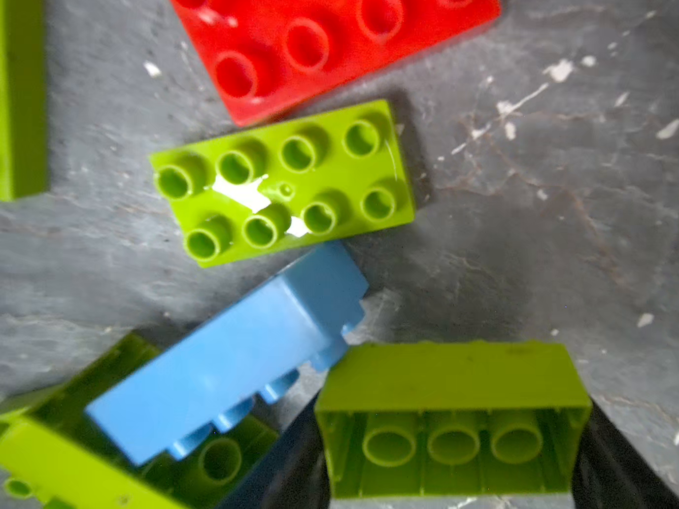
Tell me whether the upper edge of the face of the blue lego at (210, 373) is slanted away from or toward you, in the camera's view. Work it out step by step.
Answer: Normal (right, down, forward): x=-0.27, y=0.40, z=-0.88
Result: Toward.
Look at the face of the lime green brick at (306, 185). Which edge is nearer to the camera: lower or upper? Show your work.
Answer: Normal (right, down, forward): x=-0.26, y=0.40, z=-0.88
Result: Upper.
